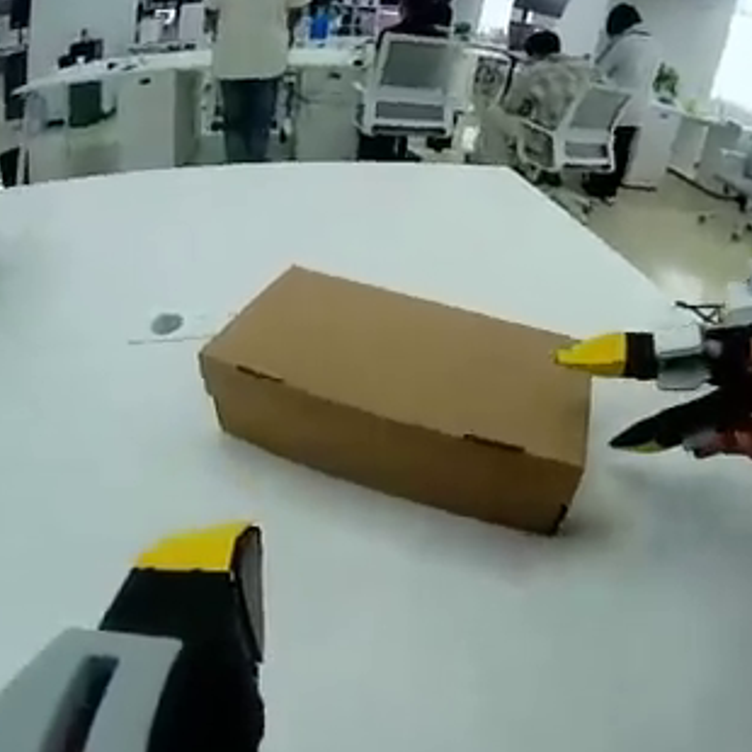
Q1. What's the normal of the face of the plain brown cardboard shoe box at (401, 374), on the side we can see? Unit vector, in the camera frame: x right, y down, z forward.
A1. x=0.02, y=-0.77, z=-0.64

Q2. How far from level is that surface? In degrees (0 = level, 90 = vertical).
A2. 0°

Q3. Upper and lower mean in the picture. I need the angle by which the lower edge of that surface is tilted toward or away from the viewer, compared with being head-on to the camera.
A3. 50° toward

